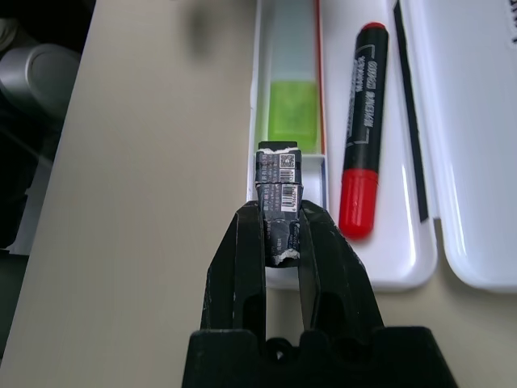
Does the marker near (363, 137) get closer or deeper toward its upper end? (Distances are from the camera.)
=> Deeper
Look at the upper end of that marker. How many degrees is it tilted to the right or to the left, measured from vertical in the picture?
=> Right by 5°
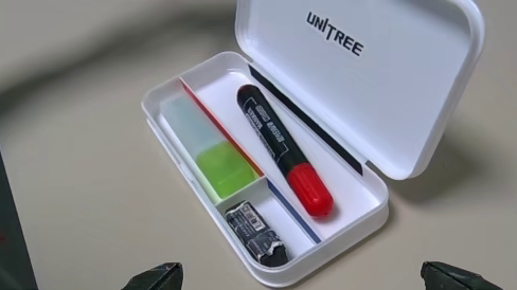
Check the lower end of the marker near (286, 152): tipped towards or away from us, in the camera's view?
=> Towards
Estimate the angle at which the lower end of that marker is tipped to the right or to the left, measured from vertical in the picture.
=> Right by 33°
